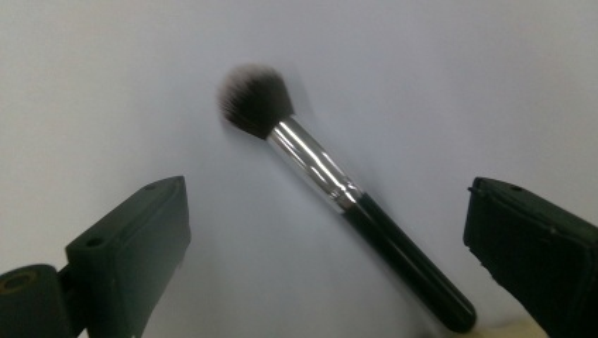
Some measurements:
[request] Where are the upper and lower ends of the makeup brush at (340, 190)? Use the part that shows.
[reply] (228, 74) and (471, 327)
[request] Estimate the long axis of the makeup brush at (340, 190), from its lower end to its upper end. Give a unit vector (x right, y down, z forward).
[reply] [-0.69, -0.72, 0.02]
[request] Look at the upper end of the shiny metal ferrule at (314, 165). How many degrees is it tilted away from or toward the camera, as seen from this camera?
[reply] Away from the camera by 1°.
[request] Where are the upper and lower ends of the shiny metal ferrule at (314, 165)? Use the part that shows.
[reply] (276, 126) and (353, 205)
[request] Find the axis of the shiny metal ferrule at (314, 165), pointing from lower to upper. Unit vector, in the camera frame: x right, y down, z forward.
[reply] [-0.70, -0.72, 0.04]
